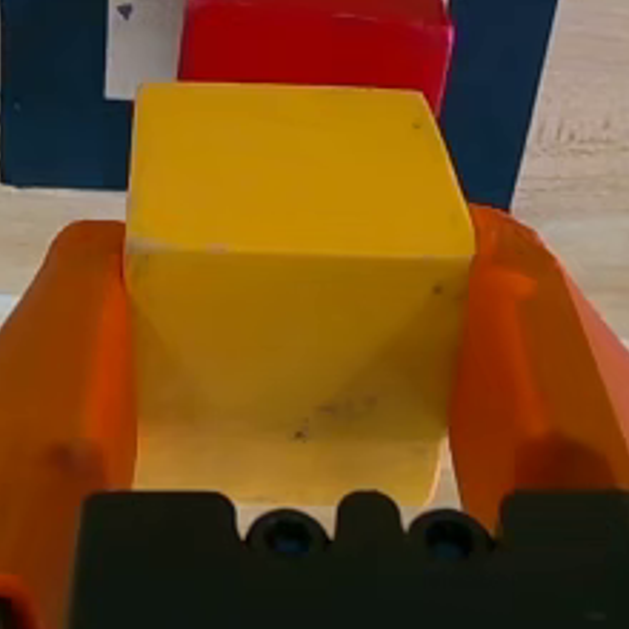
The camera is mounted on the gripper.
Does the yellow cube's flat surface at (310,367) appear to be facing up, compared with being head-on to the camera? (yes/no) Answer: No
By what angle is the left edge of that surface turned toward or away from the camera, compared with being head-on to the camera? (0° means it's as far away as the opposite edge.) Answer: Toward by 5°
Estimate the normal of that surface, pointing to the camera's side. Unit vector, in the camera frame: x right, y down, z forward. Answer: (0.07, 0.65, -0.75)
